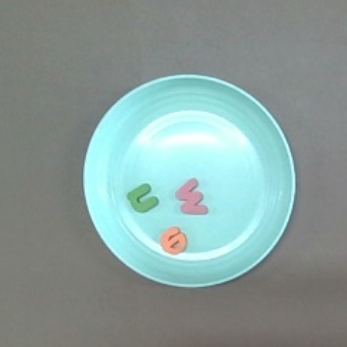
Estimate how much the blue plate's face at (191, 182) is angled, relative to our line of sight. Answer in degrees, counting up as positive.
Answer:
0
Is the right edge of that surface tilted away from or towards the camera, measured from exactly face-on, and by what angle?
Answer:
6 degrees towards the camera
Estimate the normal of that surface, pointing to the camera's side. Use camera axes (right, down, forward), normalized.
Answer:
(-0.14, -0.01, -0.99)
